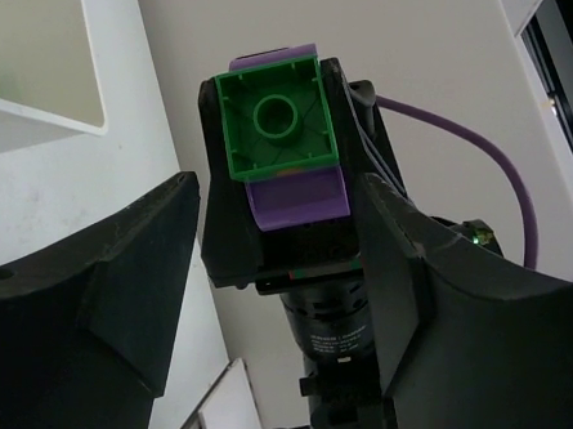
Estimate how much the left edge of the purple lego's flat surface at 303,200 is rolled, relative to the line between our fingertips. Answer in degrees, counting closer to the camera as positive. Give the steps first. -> Normal (right, down, forward): (-0.02, 0.59, -0.81)
Line between the fingertips: (1.00, 0.00, -0.04)
Result: 0
